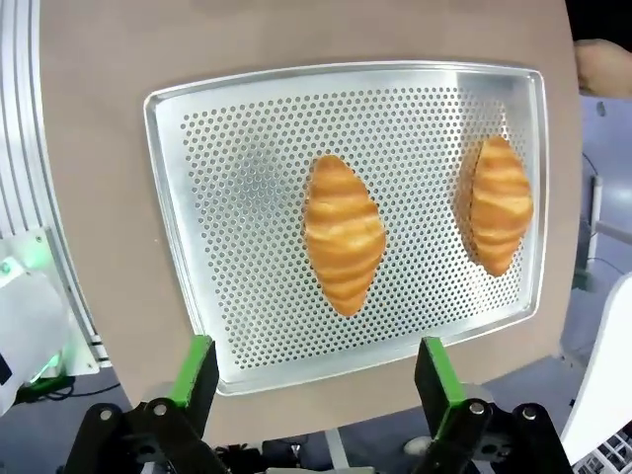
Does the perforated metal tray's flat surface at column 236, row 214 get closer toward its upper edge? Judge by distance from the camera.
Yes.
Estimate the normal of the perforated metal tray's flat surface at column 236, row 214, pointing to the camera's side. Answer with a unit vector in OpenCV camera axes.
(0.17, 0.27, -0.95)
